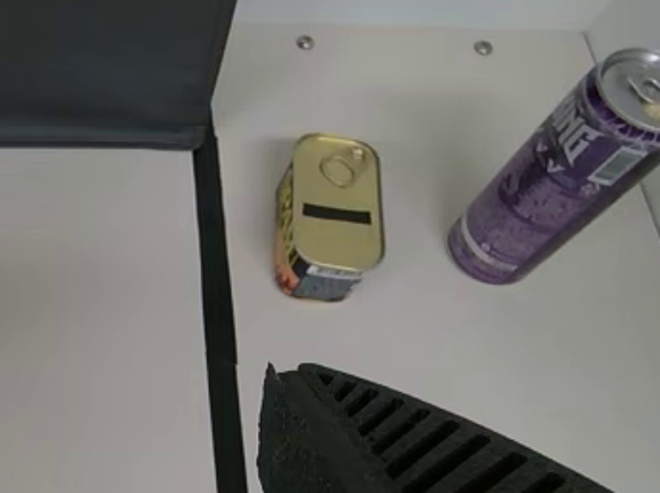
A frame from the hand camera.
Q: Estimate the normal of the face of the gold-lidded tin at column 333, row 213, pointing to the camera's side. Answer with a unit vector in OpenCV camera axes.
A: [0.32, -0.52, -0.79]
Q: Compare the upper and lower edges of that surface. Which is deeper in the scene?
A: The upper edge
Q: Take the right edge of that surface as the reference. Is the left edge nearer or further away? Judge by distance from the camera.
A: Nearer
